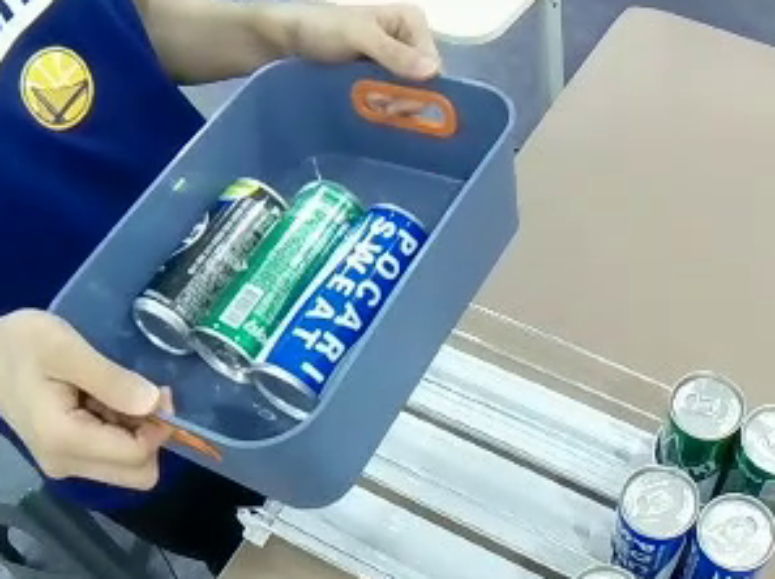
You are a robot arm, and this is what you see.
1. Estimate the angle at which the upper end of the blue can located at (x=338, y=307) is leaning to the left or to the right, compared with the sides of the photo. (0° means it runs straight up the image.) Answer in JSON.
{"direction": "right", "degrees": 35}
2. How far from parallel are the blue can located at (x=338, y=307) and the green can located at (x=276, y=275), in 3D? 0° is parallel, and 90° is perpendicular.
3 deg
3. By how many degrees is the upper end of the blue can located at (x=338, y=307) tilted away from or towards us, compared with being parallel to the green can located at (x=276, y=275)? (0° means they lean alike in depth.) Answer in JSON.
{"direction": "away", "degrees": 3}
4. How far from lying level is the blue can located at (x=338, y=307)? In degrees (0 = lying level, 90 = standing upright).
1 deg
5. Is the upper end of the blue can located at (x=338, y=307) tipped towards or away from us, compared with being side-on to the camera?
away
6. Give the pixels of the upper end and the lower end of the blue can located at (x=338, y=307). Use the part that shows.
(x=406, y=211) and (x=271, y=404)
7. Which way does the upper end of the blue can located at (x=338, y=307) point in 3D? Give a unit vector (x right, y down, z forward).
x=0.51, y=-0.74, z=0.43
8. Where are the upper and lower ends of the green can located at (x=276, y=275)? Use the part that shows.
(x=344, y=188) and (x=209, y=364)
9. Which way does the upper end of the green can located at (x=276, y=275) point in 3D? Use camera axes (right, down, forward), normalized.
x=0.54, y=-0.75, z=0.39
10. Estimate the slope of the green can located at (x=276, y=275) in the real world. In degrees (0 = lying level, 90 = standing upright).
2 deg
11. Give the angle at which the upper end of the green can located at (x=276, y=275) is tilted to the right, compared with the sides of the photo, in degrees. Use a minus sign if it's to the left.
38
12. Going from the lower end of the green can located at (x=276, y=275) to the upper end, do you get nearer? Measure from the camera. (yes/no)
no
